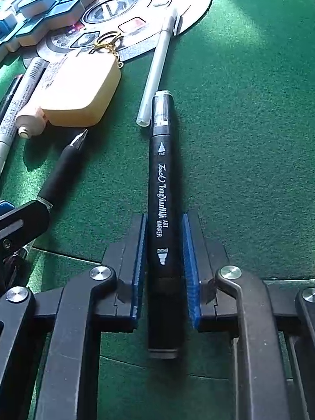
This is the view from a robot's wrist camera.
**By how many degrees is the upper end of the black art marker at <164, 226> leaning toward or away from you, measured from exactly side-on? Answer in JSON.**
{"direction": "away", "degrees": 28}

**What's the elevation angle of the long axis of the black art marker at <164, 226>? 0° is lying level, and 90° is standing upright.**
4 degrees

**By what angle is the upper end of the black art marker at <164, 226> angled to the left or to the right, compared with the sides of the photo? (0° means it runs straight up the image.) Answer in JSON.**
{"direction": "left", "degrees": 1}

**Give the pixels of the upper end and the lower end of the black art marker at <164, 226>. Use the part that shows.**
<161, 91> and <166, 359>

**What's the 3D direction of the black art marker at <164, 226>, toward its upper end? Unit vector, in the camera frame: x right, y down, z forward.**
x=0.00, y=-0.91, z=0.42

